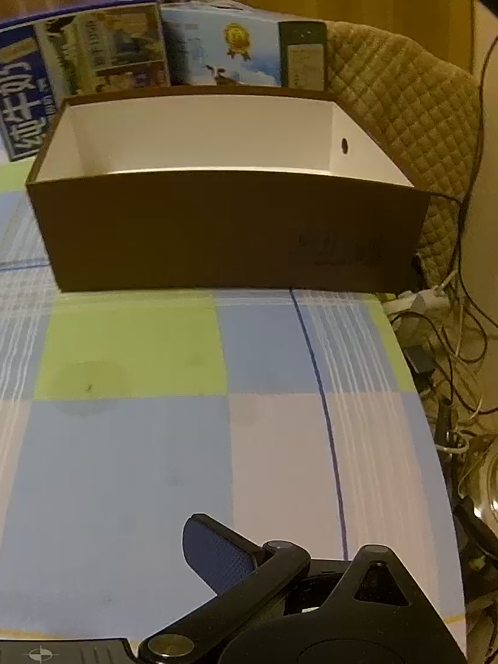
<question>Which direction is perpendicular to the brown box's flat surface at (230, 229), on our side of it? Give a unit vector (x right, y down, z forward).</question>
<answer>(0.11, 0.74, -0.66)</answer>
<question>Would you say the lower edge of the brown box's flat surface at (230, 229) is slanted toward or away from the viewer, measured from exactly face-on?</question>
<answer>away</answer>
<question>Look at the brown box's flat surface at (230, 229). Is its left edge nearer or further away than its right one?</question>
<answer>nearer</answer>
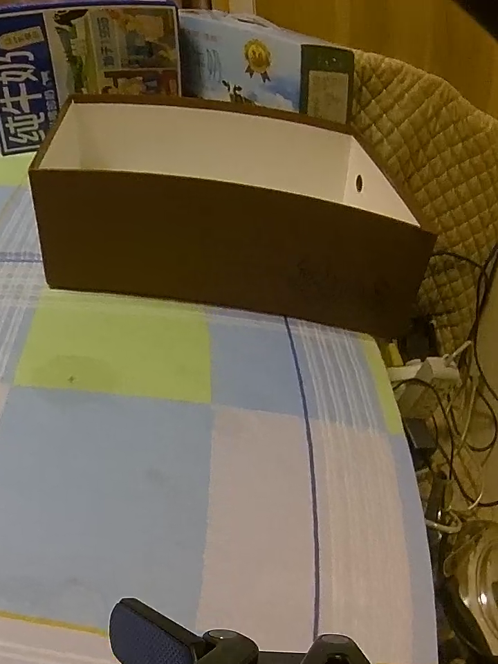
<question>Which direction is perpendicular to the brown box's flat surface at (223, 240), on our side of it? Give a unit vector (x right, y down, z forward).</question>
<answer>(0.04, 0.65, -0.76)</answer>
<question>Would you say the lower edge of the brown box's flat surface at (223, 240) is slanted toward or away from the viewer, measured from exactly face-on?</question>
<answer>away</answer>
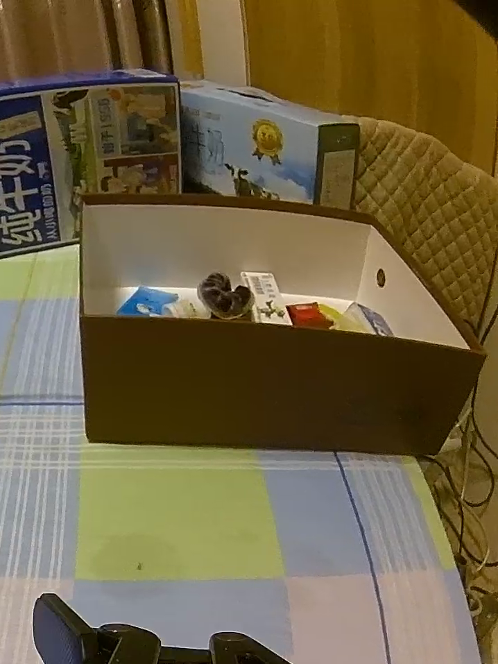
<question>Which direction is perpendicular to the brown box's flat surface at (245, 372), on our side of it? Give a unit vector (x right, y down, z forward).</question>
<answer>(0.20, 0.58, -0.79)</answer>
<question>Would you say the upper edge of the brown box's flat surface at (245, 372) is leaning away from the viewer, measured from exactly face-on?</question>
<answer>no</answer>
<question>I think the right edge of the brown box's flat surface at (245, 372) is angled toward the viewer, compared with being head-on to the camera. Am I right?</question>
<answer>no</answer>
